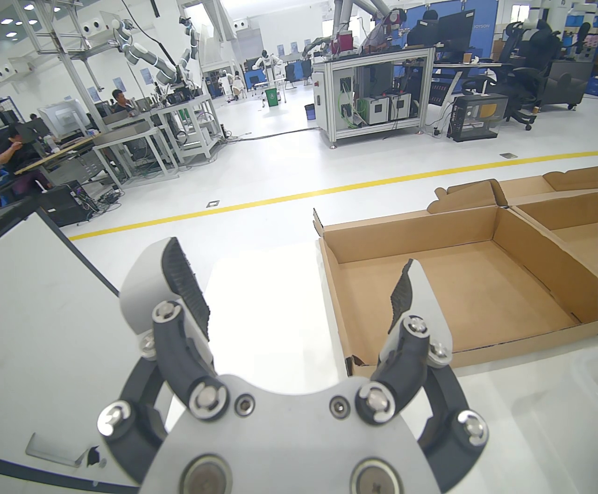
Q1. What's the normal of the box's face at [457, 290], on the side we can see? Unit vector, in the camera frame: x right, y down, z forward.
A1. (-0.16, -0.76, -0.63)

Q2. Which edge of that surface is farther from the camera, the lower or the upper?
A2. Upper

